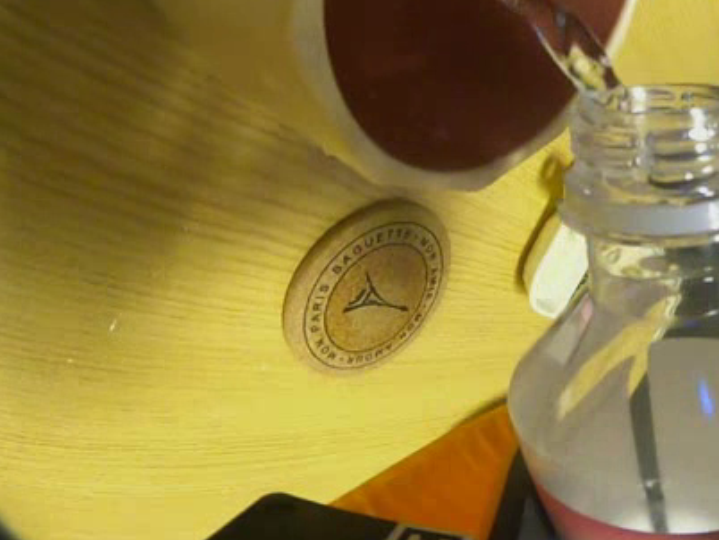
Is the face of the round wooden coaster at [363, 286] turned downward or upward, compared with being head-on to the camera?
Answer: Down
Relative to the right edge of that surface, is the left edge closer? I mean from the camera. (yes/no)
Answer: Yes
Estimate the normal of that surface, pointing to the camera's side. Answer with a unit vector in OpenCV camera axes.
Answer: x=0.65, y=0.44, z=-0.62
